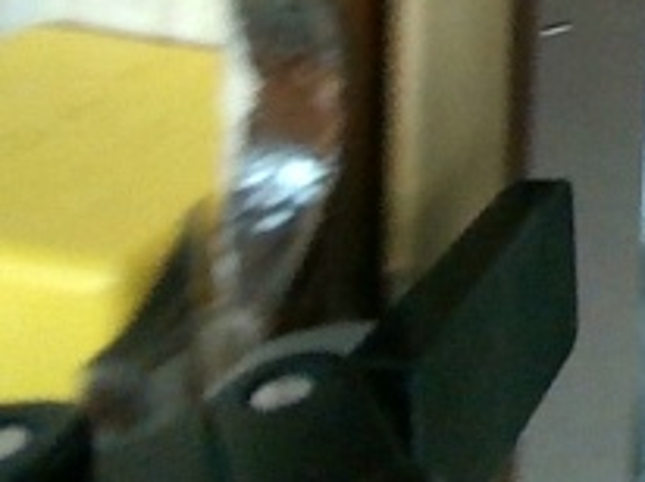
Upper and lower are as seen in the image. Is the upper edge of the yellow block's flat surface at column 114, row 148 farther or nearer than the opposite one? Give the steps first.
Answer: Normal (right, down, forward): (-0.24, -0.71, -0.66)
Result: Farther
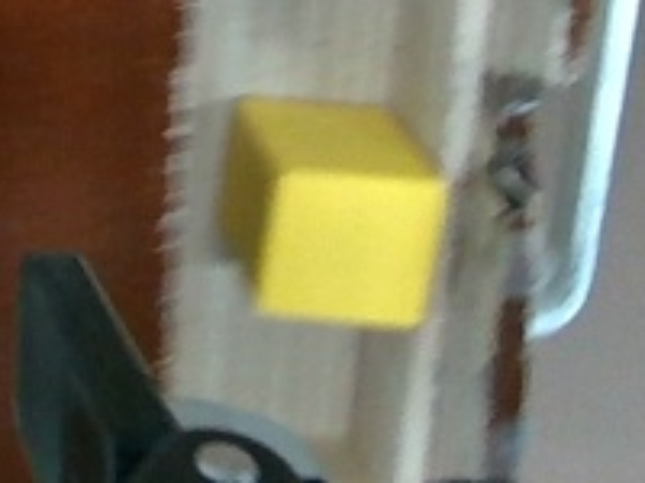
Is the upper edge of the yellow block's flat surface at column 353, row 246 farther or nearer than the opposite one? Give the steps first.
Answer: Normal (right, down, forward): (0.25, 0.50, -0.83)
Result: Nearer
